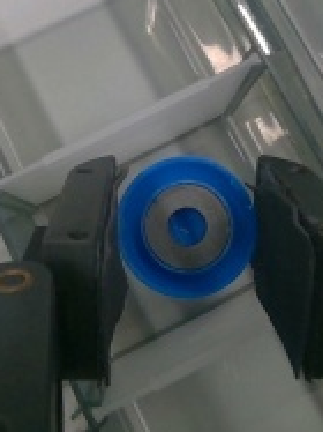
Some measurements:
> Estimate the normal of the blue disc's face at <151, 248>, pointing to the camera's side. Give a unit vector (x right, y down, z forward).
[-0.02, 0.20, -0.98]
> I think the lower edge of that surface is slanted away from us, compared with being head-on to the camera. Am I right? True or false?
True
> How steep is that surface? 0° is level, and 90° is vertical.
15 deg
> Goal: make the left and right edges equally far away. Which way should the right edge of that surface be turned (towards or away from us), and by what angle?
Turn it 3 deg away from us
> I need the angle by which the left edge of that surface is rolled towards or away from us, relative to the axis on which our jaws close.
4 deg away
